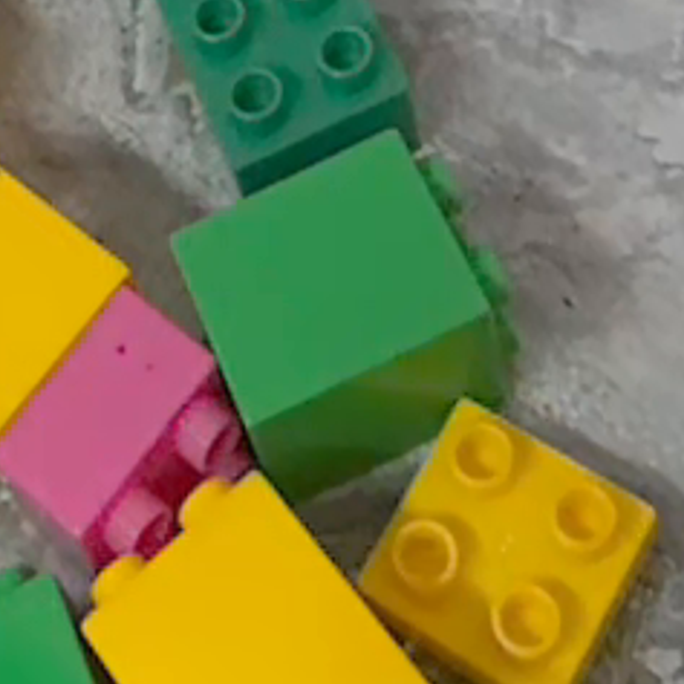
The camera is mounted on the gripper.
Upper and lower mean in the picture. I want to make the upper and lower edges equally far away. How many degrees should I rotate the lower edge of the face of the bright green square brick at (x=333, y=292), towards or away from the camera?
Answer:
turn it 24° away from the camera
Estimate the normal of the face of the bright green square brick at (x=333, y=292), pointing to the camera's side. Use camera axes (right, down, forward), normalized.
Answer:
(-0.14, -0.39, -0.91)
